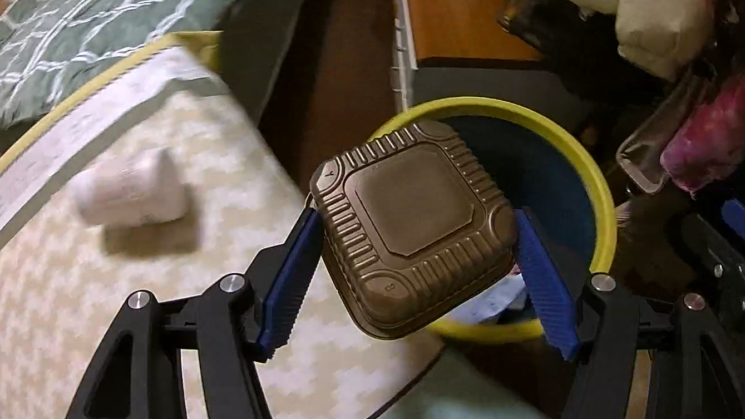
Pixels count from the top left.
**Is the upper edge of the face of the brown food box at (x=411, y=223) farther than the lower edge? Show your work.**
Normal (right, down, forward): [-0.01, -0.37, -0.93]
Result: Yes.

